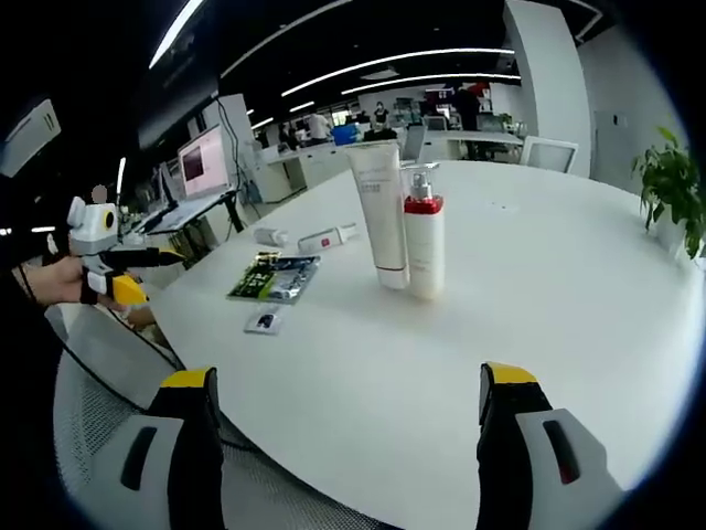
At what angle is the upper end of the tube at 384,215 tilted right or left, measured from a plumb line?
0 degrees
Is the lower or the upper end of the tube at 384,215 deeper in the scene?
lower
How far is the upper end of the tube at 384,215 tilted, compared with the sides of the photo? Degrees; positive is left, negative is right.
9
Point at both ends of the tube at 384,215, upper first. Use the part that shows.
371,142 and 394,289
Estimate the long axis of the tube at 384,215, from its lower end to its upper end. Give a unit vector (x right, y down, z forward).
(-0.20, -0.85, -0.49)
